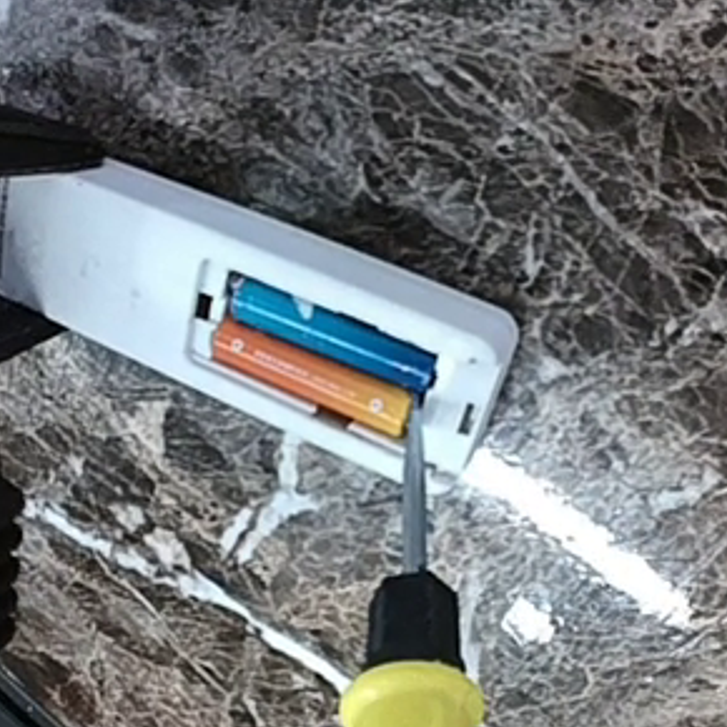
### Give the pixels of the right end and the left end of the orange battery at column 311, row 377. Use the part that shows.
column 409, row 417 and column 213, row 337

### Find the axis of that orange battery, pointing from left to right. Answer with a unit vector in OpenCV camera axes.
(0.90, 0.36, -0.24)

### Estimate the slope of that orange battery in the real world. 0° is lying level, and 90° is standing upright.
0 degrees

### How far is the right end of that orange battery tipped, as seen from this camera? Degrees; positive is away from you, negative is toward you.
-17

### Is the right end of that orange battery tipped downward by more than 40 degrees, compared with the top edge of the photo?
No

